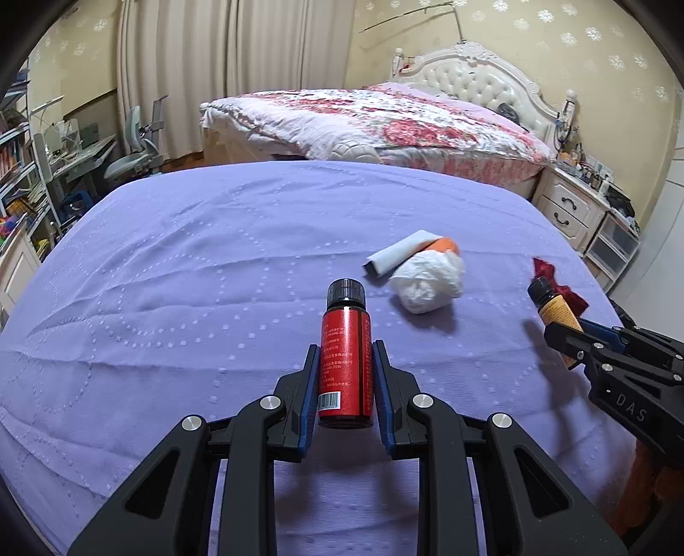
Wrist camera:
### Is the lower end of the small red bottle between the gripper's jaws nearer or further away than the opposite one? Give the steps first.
Ends: lower (346, 428); upper (346, 278)
Axis, upper to lower (right, down, forward): (-0.01, 0.77, -0.63)
Result: nearer

